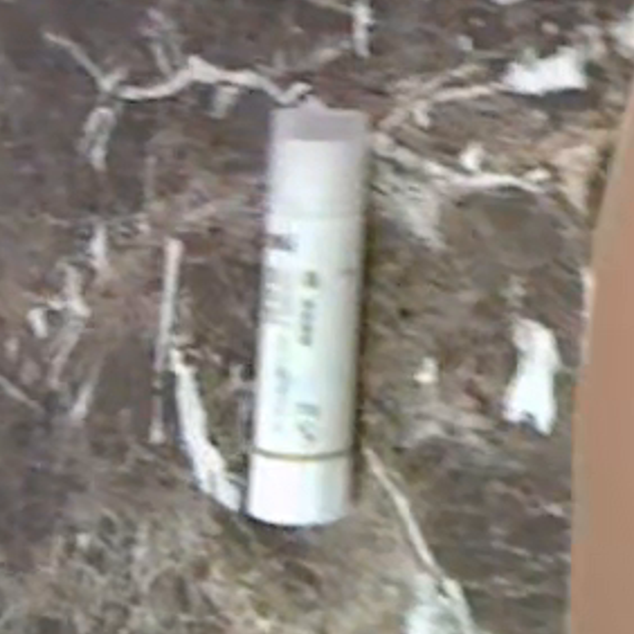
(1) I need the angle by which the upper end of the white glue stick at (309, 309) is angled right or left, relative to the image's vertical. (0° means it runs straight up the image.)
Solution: 3° right.
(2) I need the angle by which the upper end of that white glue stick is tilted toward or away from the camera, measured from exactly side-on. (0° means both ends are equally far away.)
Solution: 7° toward the camera.
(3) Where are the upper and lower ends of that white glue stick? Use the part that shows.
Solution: (318, 107) and (299, 525)
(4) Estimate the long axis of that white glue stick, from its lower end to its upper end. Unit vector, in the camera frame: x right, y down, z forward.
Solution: (0.03, -0.99, -0.12)
